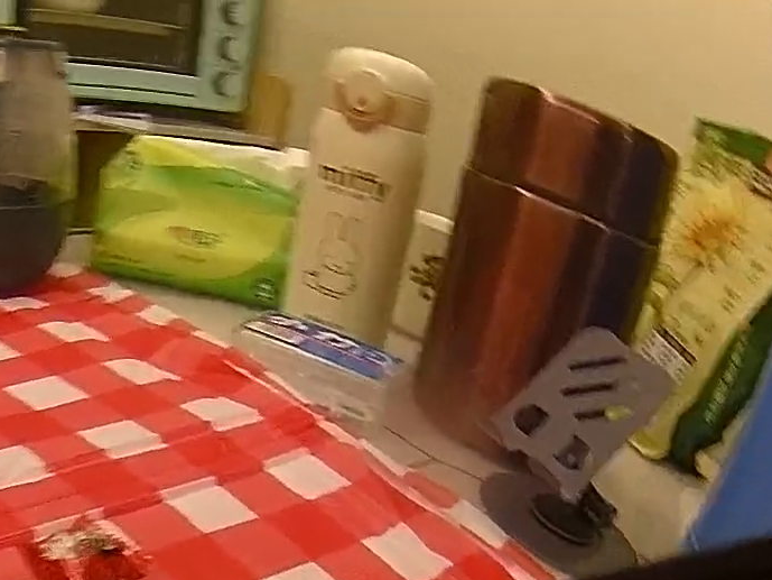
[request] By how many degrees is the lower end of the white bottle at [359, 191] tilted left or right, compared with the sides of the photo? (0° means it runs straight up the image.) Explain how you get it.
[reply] Ends: lower [327, 330]; upper [385, 53]
Result: Left by 12 deg
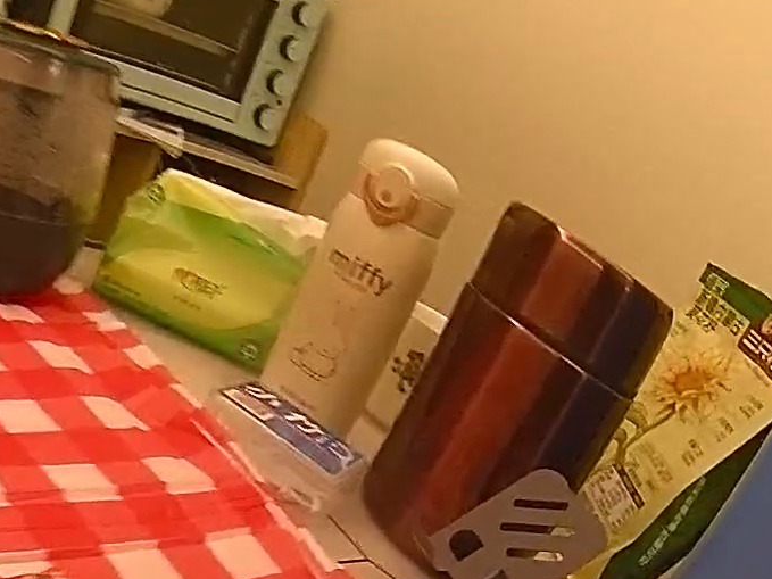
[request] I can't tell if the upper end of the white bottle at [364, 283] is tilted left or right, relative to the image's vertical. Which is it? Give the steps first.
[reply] Ends: upper [422, 153]; lower [299, 412]
Result: Right
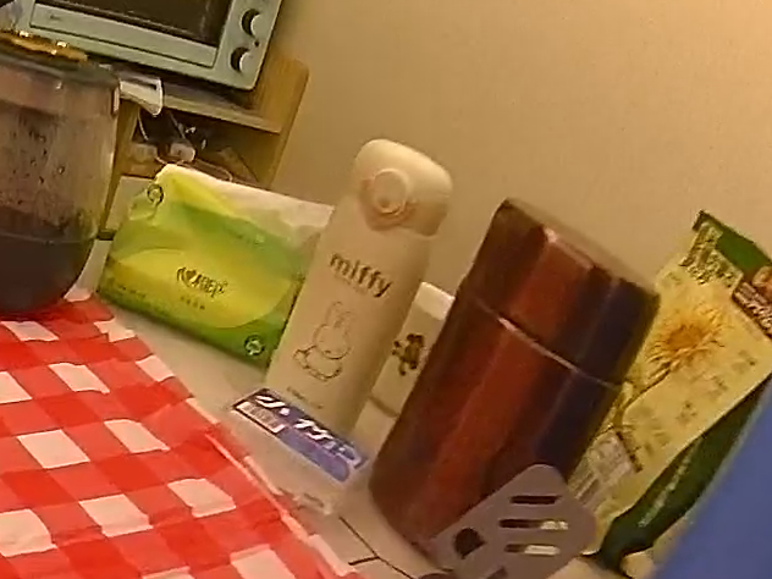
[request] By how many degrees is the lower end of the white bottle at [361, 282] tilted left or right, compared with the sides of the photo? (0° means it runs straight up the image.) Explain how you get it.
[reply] Ends: lower [310, 418]; upper [405, 145]
Result: Left by 19 deg
